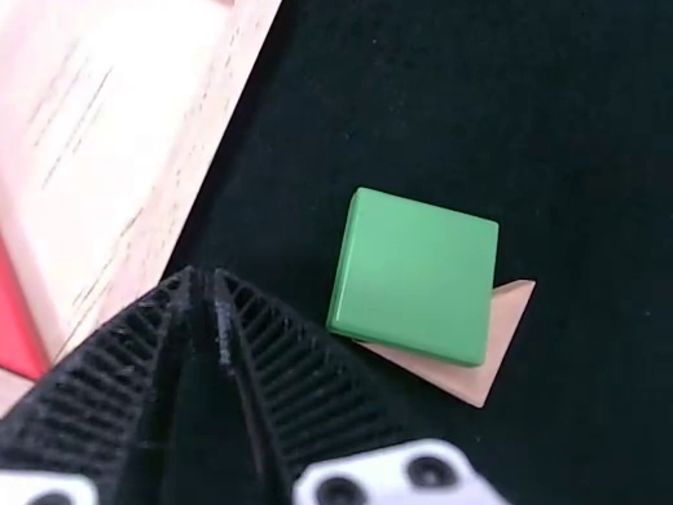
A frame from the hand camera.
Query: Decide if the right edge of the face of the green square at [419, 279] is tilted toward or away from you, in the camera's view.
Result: Away from me.
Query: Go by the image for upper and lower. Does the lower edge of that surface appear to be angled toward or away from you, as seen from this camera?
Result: Toward me.
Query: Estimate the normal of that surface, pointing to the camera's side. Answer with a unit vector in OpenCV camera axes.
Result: x=0.23, y=-0.22, z=-0.95
